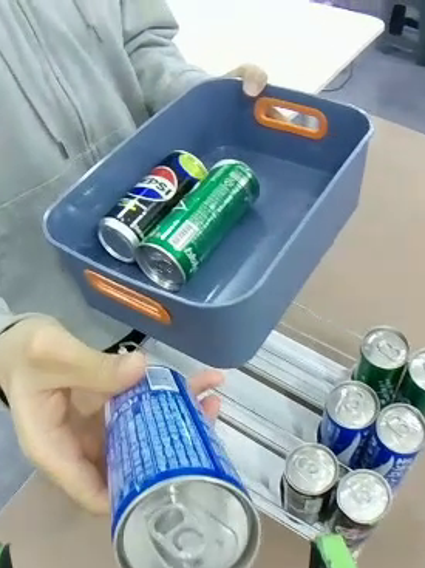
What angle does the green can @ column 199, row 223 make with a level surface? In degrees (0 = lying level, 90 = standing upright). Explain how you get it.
Ends: upper column 247, row 166; lower column 151, row 280
Axis, lower to upper (right, down, forward): [0.52, -0.68, 0.51]
Up: [-0.08, -0.62, -0.78]
Result: 1°

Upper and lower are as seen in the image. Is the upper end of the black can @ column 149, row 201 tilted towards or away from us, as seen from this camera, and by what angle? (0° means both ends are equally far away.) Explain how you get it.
Ends: upper column 195, row 155; lower column 104, row 248
Axis, lower to upper (right, down, forward): [0.52, -0.67, 0.54]
Result: away by 35°

